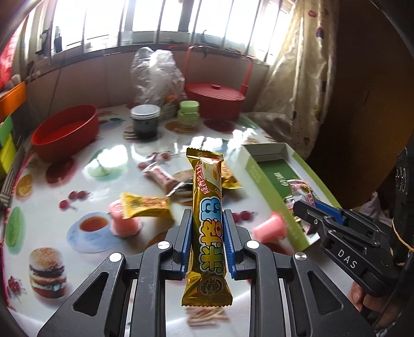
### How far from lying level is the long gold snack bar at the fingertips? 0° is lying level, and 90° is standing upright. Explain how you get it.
Ends: lower <207, 306>; upper <207, 148>
Axis, upper to lower (right, down, forward): [0.00, 0.82, -0.57]
Up: [0.17, -0.72, -0.67]
Result: 12°

